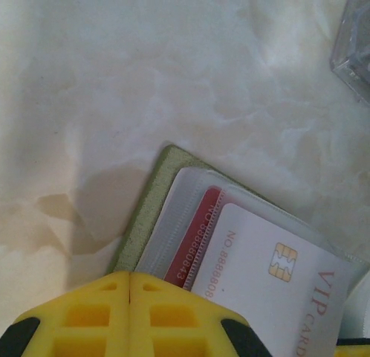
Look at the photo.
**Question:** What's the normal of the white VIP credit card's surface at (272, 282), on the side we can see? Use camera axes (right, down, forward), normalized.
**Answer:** (0.48, -0.07, -0.87)

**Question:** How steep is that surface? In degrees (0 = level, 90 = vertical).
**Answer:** 9°

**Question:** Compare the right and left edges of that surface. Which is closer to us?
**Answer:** The left edge

